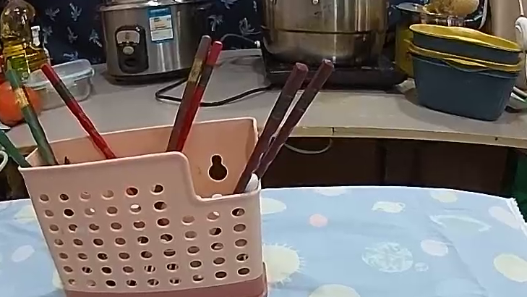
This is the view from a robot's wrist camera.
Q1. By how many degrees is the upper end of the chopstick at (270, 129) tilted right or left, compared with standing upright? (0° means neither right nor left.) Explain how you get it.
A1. Ends: upper (304, 64); lower (236, 195)
Axis, lower to upper (right, down, forward): x=0.35, y=-0.67, z=-0.65
Up: x=-0.04, y=-0.92, z=-0.38
Result: right by 24°

